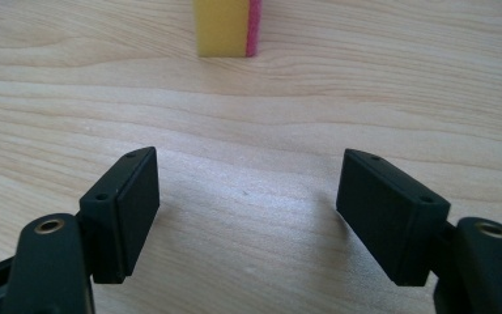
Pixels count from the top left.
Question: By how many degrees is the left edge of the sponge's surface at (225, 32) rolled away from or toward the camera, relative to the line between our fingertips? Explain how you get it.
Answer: Normal (right, down, forward): (-0.06, 0.88, -0.48)
Line between the fingertips: (1.00, 0.01, 0.09)
Result: 6° away

